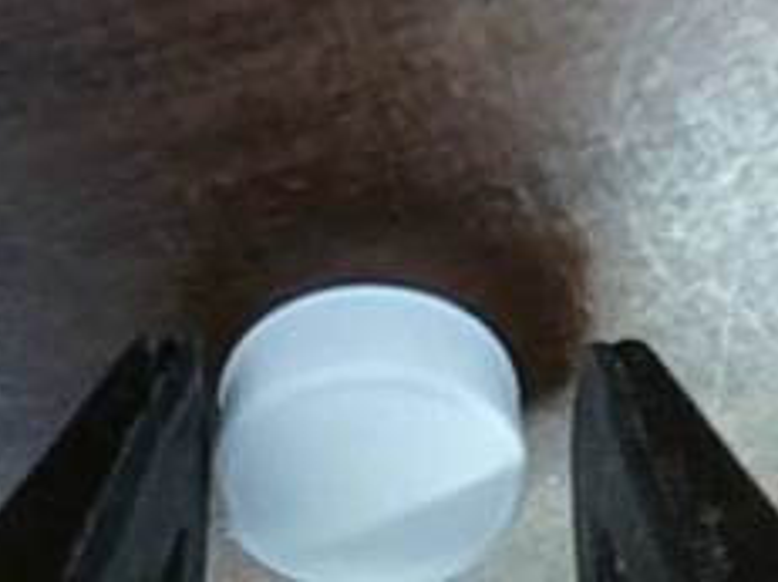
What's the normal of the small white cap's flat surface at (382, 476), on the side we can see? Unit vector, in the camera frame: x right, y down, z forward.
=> x=0.01, y=0.43, z=-0.90
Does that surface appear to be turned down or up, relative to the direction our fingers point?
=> up
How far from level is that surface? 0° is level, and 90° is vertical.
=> 6 degrees
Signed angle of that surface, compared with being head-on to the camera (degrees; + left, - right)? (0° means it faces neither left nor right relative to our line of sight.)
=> 0
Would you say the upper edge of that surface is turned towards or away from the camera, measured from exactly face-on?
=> towards the camera
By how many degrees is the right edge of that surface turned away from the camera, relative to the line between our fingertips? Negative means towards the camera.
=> 1
